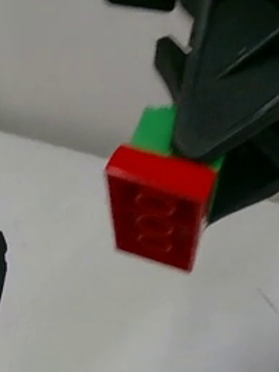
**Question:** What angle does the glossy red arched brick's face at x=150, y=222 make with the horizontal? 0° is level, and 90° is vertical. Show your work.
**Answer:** Normal (right, down, forward): [-0.28, 0.77, -0.57]
Up: [0.06, -0.88, -0.47]
Result: 65 deg

